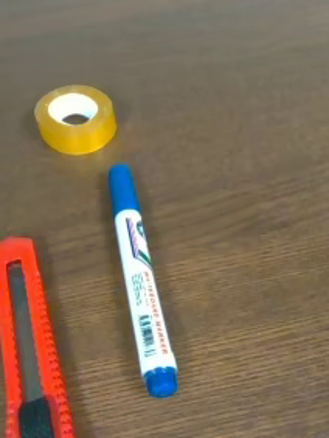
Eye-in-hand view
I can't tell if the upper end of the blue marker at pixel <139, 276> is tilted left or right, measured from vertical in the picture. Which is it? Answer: Left.
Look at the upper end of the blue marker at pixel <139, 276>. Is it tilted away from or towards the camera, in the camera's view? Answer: Away from the camera.
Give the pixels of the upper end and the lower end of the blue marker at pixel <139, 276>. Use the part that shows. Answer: <116, 165> and <164, 397>
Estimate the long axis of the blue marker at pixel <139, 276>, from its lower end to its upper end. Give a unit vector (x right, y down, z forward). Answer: [-0.20, -0.72, 0.66]
